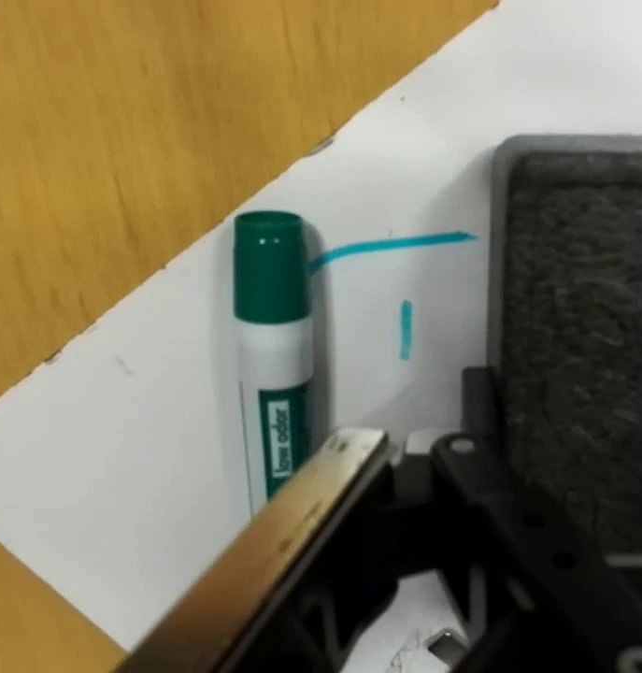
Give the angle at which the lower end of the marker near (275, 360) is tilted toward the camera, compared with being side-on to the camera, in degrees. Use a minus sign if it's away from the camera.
-20
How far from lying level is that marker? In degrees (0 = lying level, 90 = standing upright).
5°
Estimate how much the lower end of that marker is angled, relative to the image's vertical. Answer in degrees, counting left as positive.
0
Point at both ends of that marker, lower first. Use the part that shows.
(276, 511) and (275, 211)
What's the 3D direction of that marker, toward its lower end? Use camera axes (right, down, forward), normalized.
(-0.01, 0.96, 0.29)
